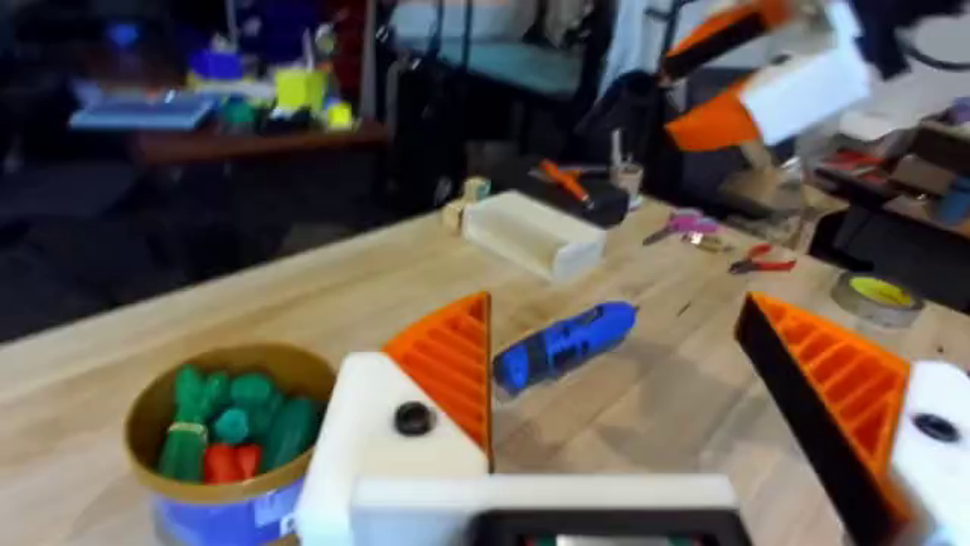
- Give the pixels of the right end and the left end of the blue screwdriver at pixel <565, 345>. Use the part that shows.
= <637, 308> and <495, 380>
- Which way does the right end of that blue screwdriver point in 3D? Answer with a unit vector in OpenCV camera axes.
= [0.78, -0.28, 0.56]
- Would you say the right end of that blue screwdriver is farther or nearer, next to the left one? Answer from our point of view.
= Farther.
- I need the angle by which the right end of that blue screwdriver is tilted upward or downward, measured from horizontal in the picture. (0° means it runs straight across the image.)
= 27 degrees up.
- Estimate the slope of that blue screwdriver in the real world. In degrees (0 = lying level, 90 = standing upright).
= 4 degrees.
